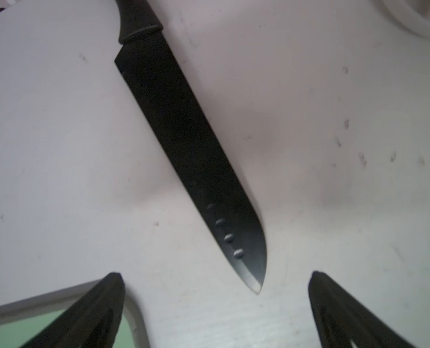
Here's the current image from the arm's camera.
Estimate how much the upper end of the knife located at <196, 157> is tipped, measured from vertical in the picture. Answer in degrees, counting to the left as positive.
28

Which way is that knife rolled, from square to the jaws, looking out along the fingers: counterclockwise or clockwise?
counterclockwise

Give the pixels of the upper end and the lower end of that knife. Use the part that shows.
<113, 1> and <267, 288>

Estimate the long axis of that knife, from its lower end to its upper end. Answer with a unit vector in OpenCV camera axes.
(-0.50, -0.86, 0.06)

